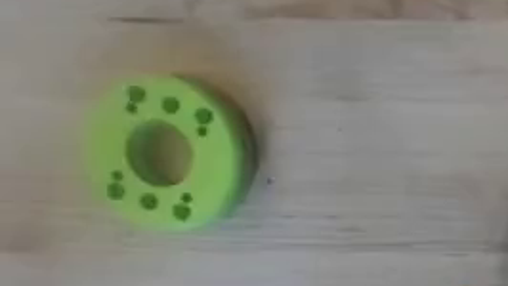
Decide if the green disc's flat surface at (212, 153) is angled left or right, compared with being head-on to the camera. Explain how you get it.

Normal (right, down, forward): [-0.45, -0.01, -0.90]
Result: Left.

